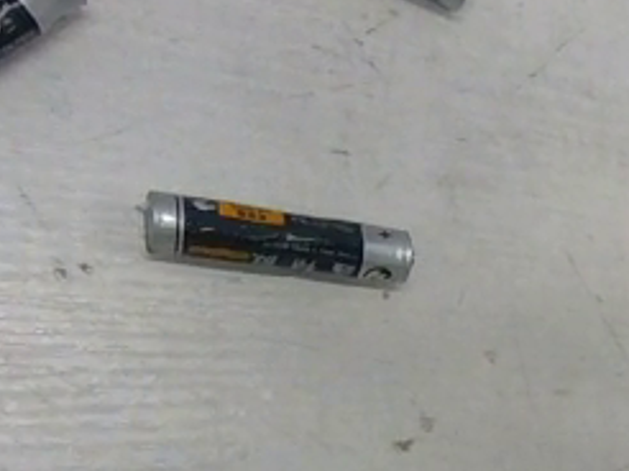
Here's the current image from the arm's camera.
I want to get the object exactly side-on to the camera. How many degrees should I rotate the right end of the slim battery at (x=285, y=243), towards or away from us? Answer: turn it 12 degrees towards us
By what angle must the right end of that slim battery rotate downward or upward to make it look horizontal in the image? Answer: turn it 9 degrees upward
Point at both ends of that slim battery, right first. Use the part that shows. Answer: (x=413, y=262) and (x=144, y=221)
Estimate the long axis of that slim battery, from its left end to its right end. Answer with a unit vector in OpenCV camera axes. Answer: (0.97, 0.11, 0.23)
